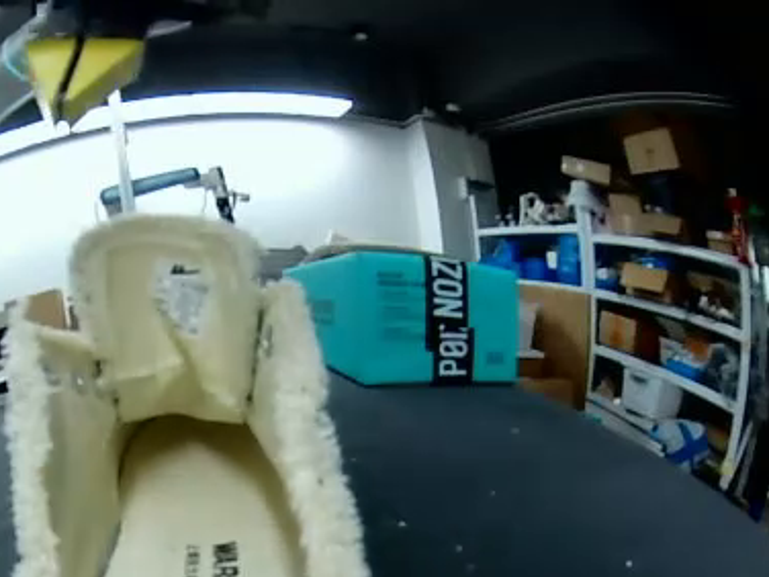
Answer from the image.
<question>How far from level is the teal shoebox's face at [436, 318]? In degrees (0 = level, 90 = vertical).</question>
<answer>88 deg</answer>
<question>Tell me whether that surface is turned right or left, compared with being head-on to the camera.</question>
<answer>Right</answer>
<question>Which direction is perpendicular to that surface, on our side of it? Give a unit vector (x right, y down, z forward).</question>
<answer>(0.44, 0.01, -0.90)</answer>
